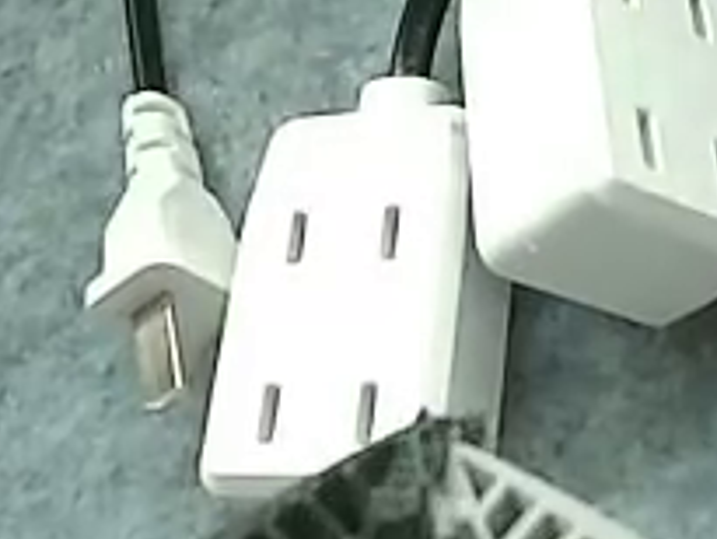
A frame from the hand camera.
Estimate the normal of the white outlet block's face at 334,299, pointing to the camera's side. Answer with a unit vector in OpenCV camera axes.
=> [-0.42, -0.41, -0.81]
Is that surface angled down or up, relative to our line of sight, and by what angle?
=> Up by 26°.
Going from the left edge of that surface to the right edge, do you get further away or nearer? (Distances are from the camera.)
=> Nearer.
